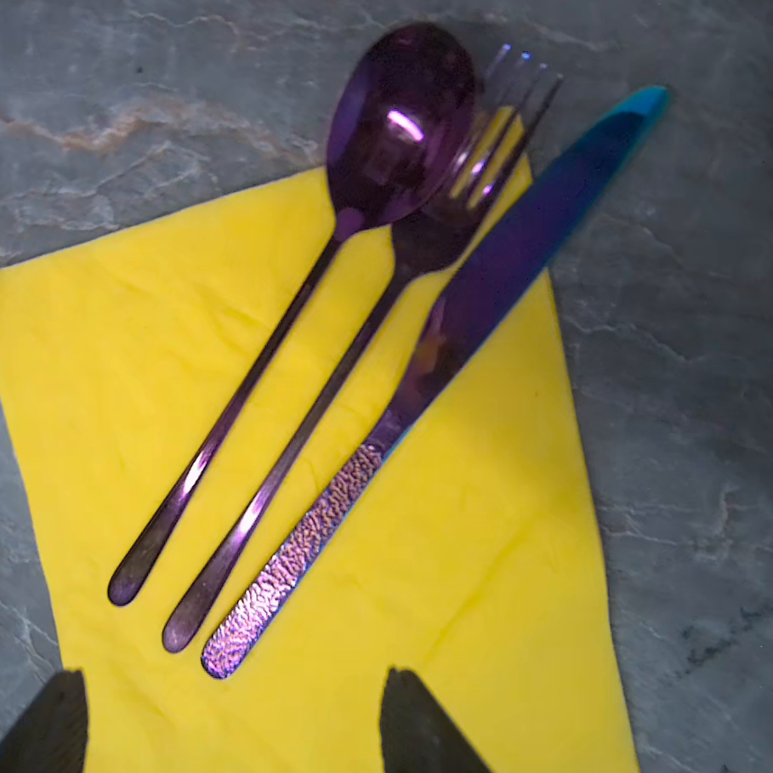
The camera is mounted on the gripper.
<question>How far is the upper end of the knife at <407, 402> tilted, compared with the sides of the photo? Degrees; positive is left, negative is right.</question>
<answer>-36</answer>
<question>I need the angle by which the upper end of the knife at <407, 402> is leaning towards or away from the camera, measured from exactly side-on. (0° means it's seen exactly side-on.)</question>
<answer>8 deg towards the camera.</answer>
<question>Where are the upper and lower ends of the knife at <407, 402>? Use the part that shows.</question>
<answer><642, 76> and <209, 674></answer>
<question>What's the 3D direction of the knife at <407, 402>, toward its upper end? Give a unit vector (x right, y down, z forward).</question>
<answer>(0.59, -0.80, -0.10)</answer>
